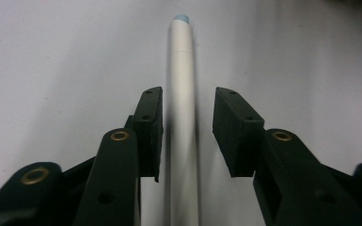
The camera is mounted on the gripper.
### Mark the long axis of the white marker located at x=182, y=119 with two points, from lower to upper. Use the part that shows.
x=185, y=225 and x=179, y=15

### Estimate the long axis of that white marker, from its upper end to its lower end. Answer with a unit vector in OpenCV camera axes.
[0.03, 0.95, -0.31]

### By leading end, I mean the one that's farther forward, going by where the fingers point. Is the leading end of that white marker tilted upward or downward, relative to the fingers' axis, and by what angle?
up by 55 degrees

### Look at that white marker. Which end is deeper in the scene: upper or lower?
upper

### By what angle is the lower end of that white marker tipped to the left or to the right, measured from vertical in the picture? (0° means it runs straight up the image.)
right by 2 degrees

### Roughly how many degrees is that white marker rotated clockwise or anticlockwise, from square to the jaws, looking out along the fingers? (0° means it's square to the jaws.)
anticlockwise by 1 degree

